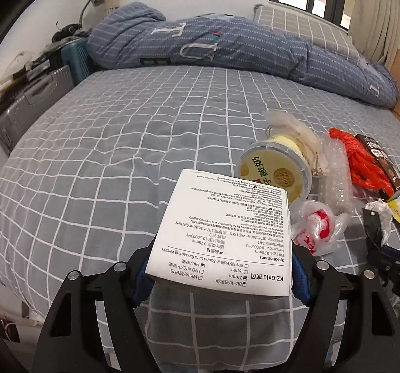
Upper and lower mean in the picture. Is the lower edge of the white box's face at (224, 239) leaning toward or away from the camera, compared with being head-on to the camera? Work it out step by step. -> Normal (right, down, forward): x=0.04, y=-0.63, z=-0.78
Result: Toward.
